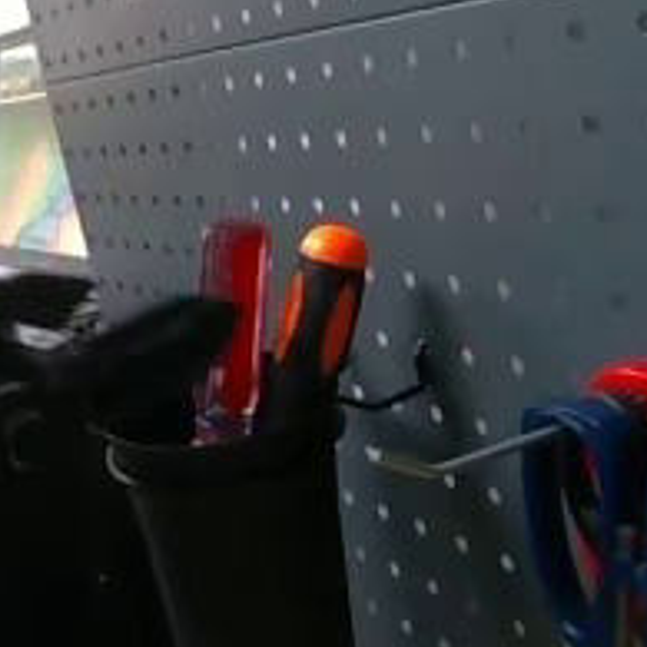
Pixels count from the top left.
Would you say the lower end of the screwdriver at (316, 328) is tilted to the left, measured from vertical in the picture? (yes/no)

yes

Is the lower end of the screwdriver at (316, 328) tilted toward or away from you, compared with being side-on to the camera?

toward me

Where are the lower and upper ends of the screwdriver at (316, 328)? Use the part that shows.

(284, 430) and (347, 226)

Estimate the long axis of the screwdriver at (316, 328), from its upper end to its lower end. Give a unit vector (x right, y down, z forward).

[-0.28, 0.94, -0.18]

